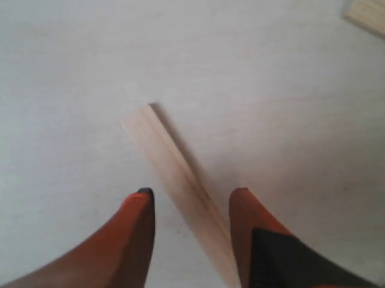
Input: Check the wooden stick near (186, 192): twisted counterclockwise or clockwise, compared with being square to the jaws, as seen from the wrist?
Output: counterclockwise
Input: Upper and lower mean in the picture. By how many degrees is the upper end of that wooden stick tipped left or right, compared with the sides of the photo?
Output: left by 31°
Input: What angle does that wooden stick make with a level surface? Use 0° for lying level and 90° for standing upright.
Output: 5°
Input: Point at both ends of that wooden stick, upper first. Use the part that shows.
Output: (137, 110) and (241, 285)
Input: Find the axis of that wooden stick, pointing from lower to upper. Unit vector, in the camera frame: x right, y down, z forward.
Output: x=-0.51, y=-0.86, z=-0.01
